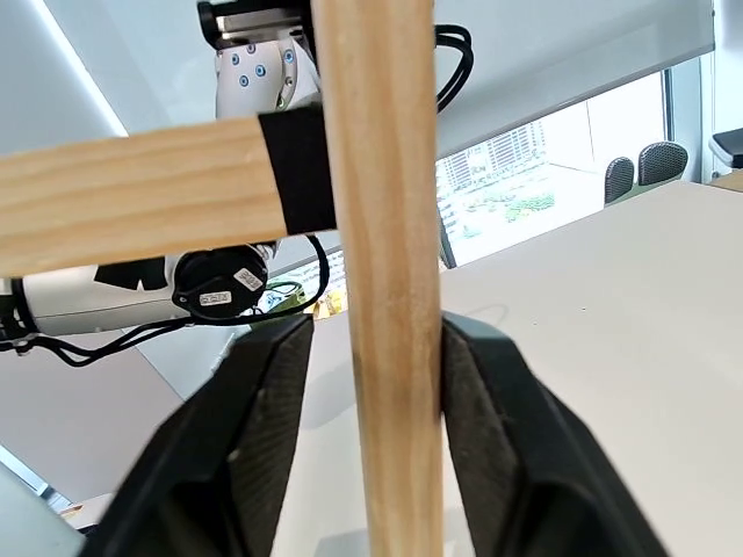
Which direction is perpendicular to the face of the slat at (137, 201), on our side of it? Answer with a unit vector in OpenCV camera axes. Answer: [0.06, 0.10, -0.99]
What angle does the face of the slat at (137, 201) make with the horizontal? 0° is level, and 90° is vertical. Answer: 74 degrees
